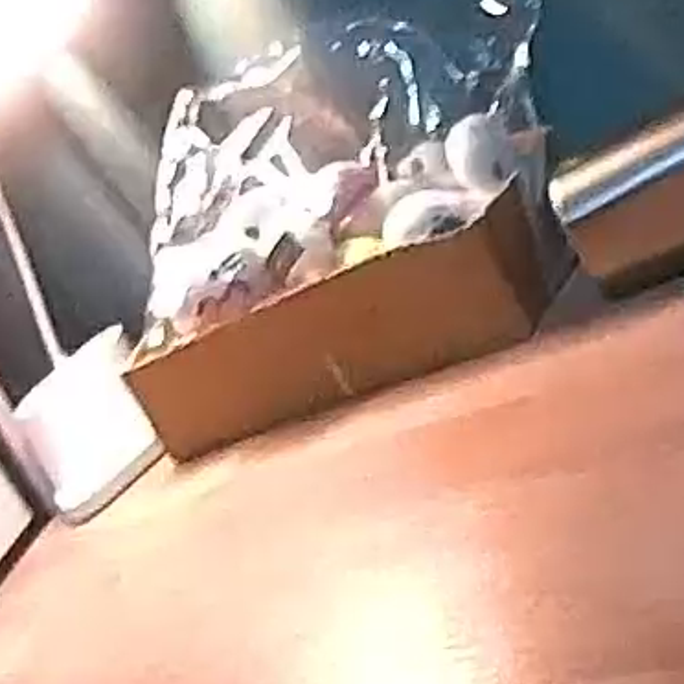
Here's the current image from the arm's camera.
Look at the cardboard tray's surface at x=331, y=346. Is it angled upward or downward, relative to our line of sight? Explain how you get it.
Normal (right, down, forward): x=-0.36, y=0.55, z=-0.75
Result: downward
